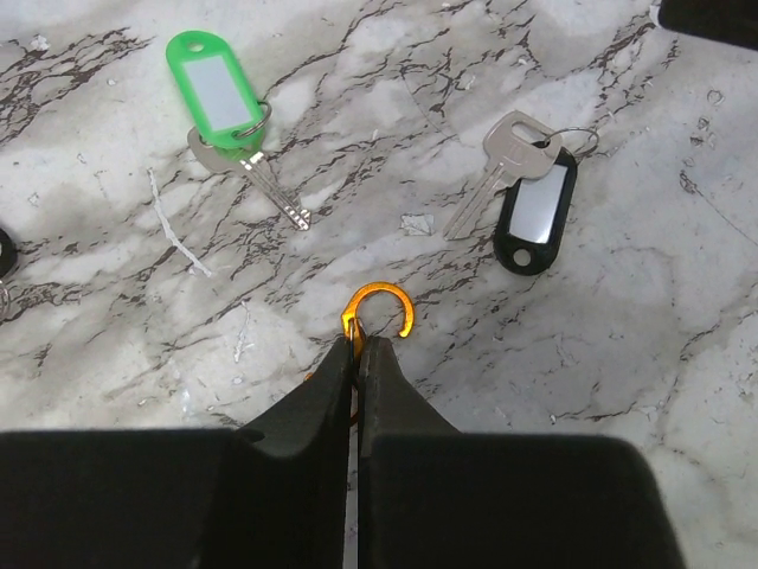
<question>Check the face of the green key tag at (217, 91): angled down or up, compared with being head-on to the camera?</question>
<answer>up</answer>
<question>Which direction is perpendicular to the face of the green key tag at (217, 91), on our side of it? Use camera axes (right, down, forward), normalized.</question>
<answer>x=0.15, y=-0.32, z=-0.94</answer>
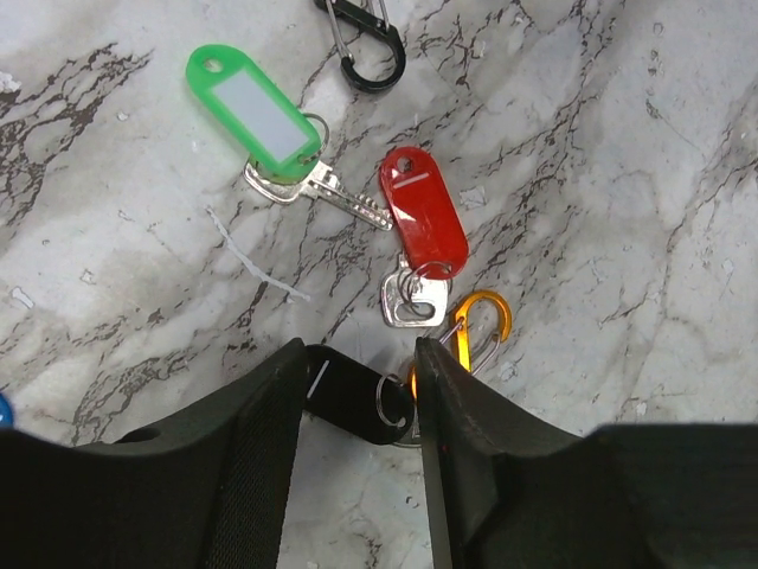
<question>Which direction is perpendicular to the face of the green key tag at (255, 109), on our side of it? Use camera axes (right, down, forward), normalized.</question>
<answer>x=0.34, y=-0.20, z=-0.92</answer>
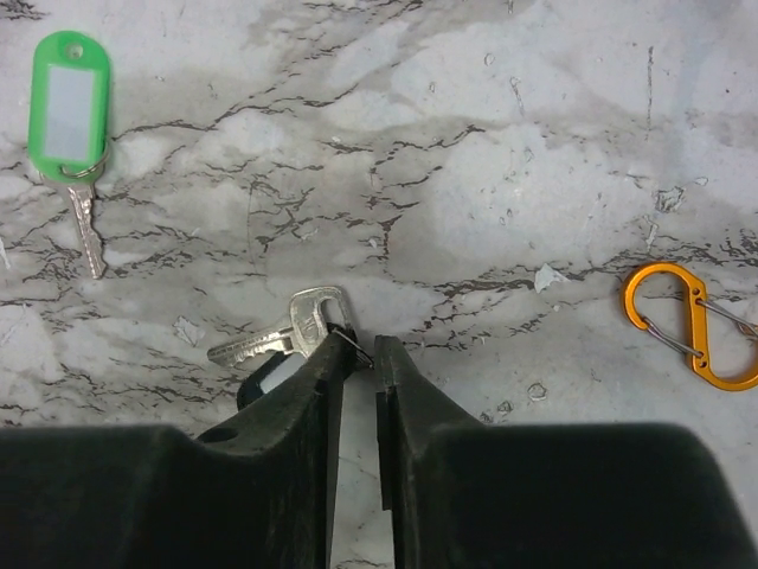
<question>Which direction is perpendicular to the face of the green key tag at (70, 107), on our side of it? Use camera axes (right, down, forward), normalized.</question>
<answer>x=0.10, y=0.03, z=-0.99</answer>
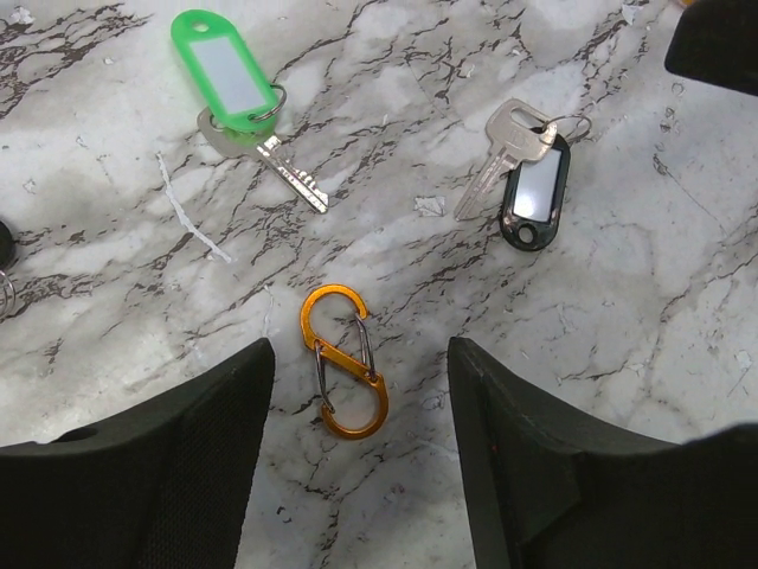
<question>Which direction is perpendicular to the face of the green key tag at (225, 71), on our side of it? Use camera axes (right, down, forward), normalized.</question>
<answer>x=0.27, y=-0.31, z=-0.91</answer>
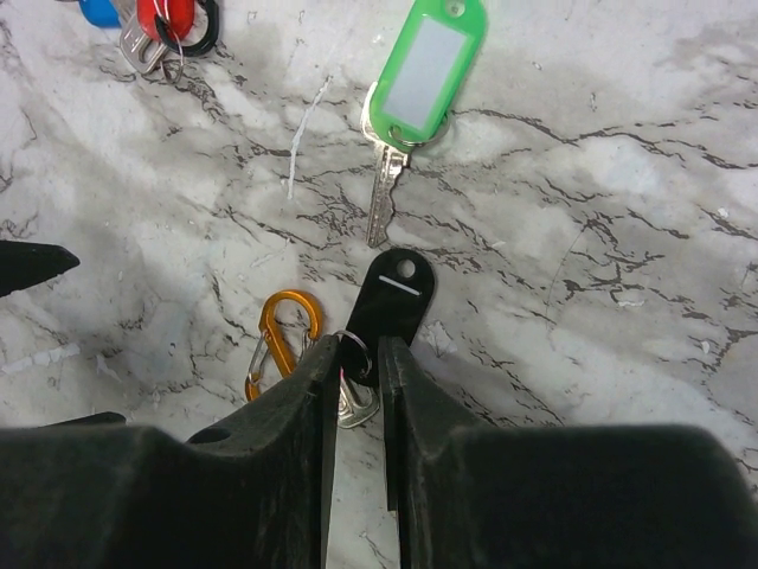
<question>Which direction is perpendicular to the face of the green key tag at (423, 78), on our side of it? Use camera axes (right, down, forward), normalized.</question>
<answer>x=-0.12, y=0.11, z=-0.99</answer>
